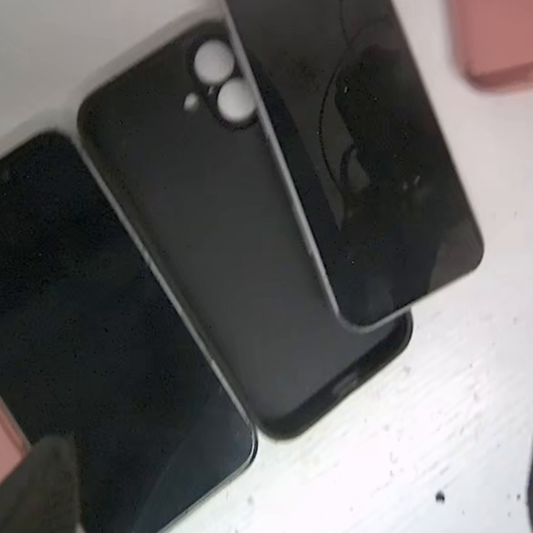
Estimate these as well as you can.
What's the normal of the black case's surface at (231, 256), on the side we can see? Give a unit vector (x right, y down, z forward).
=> x=0.08, y=0.10, z=-0.99
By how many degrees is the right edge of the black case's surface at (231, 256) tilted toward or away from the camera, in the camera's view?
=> away by 1 degree
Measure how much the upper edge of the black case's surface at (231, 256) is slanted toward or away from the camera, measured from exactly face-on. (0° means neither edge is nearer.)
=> toward by 5 degrees
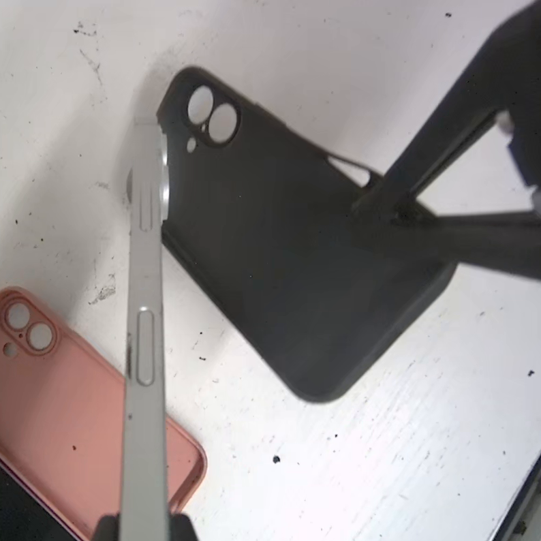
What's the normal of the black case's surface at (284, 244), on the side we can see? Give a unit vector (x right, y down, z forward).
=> x=-0.27, y=-0.12, z=-0.96
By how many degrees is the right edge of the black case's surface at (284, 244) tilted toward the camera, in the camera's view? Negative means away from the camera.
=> 14
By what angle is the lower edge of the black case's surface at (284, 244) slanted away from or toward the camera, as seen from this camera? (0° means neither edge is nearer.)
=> toward by 10 degrees
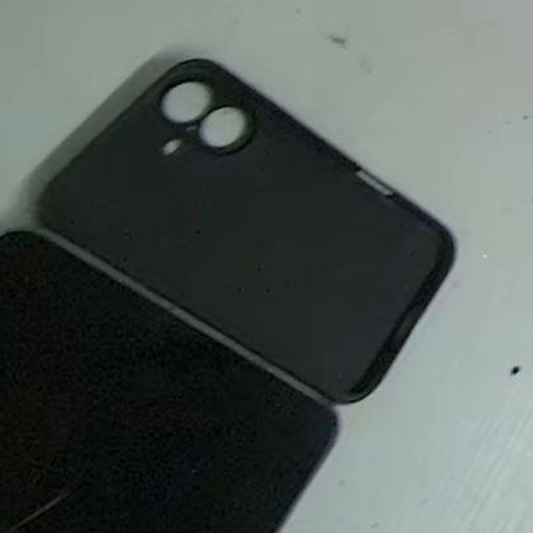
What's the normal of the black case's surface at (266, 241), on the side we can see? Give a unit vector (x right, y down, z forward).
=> x=0.30, y=-0.19, z=-0.94
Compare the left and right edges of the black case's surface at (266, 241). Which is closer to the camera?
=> left
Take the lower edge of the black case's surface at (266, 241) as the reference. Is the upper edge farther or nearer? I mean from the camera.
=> farther
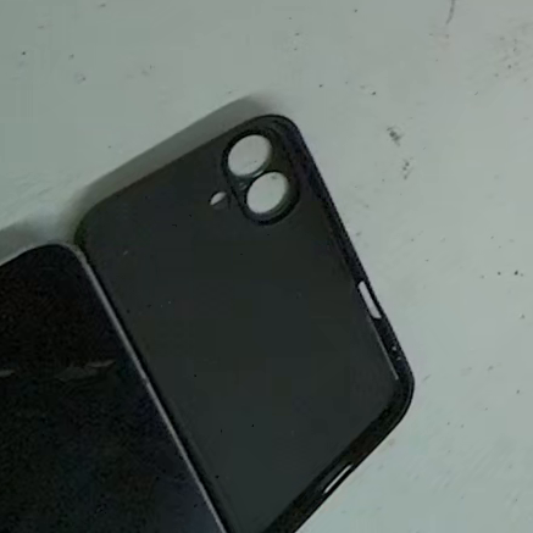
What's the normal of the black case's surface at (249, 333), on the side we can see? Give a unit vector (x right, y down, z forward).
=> x=0.50, y=-0.04, z=-0.87
